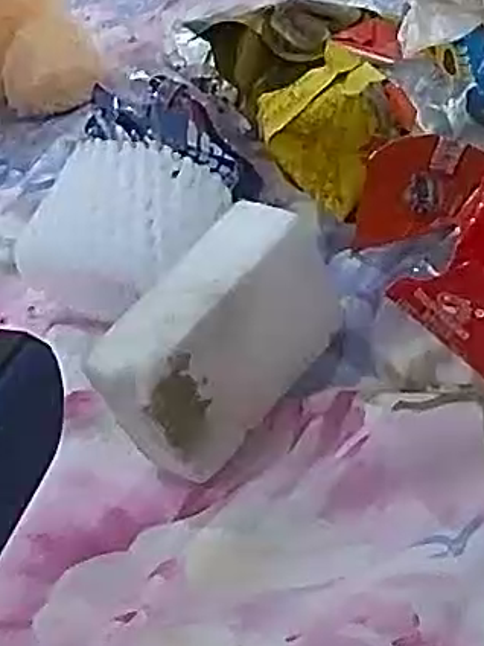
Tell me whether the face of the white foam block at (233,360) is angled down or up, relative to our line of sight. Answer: Down.
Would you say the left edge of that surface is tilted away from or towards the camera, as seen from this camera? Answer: Towards the camera.
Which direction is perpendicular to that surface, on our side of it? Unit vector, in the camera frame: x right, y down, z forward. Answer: x=0.65, y=0.23, z=-0.72
